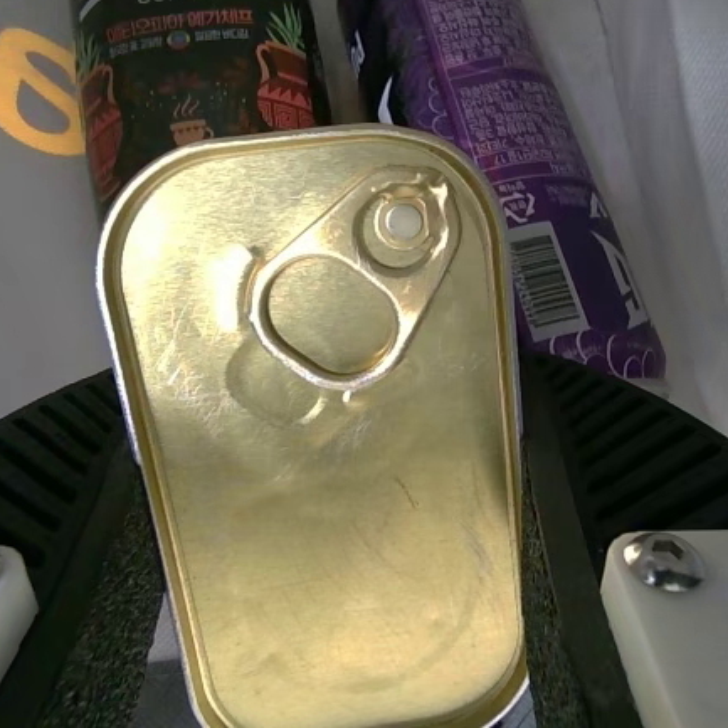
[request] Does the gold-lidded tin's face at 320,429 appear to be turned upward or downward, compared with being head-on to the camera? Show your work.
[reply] Normal (right, down, forward): [0.04, 0.21, -0.98]
Result: Down.
